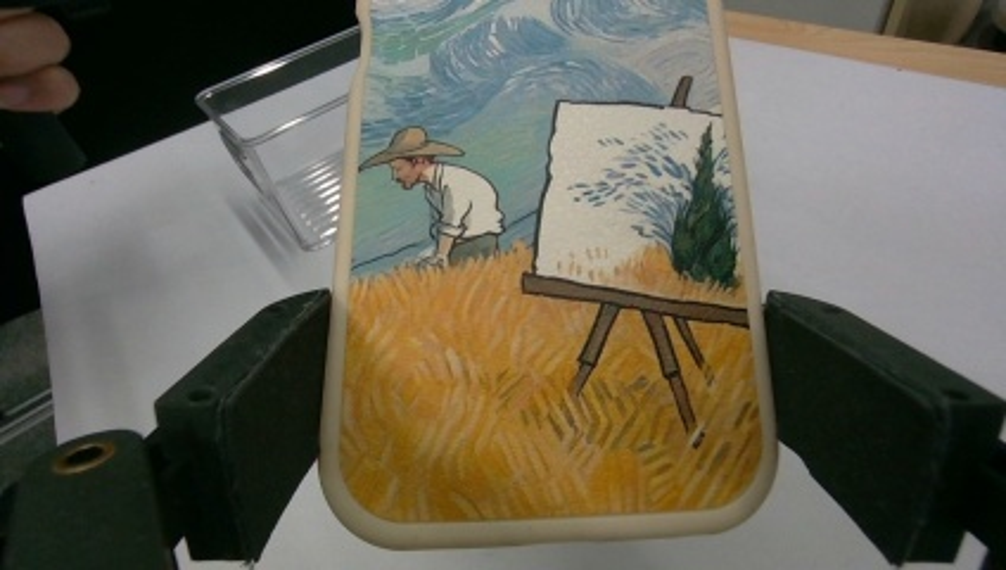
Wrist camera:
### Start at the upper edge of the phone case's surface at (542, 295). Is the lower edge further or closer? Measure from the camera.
closer

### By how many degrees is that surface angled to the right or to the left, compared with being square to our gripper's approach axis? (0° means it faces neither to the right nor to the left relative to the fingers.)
left by 2 deg

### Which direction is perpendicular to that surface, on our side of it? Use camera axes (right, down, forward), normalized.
[-0.02, -0.23, -0.97]

